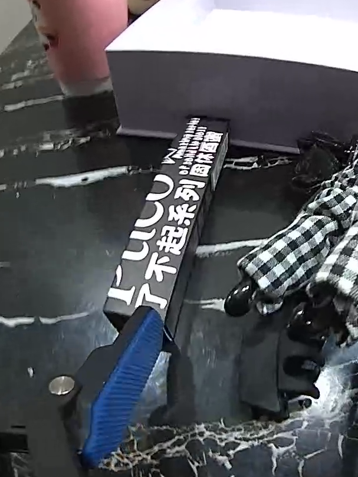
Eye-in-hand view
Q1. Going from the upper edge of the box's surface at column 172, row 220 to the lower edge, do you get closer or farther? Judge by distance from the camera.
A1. closer

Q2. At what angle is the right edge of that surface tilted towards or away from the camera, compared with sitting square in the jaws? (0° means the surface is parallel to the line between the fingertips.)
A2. away from the camera by 4 degrees

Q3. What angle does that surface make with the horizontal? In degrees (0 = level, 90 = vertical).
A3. 1 degree

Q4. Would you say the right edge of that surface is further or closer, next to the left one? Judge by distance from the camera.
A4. closer

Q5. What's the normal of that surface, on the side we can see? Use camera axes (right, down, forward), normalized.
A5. (-0.12, -0.57, -0.81)

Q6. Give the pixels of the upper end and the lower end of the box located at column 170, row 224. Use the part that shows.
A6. column 214, row 116 and column 133, row 334

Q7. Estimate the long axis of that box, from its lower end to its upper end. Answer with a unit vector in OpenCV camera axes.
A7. (0.28, -0.81, 0.52)

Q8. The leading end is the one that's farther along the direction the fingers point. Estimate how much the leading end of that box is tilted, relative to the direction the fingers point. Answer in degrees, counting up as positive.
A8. 36

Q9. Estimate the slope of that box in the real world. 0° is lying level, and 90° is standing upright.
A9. 0 degrees

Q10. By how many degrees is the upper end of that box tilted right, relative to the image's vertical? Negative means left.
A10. 20

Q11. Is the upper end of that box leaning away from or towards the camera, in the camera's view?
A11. away from the camera

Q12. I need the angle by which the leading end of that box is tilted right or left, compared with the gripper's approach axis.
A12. right by 10 degrees

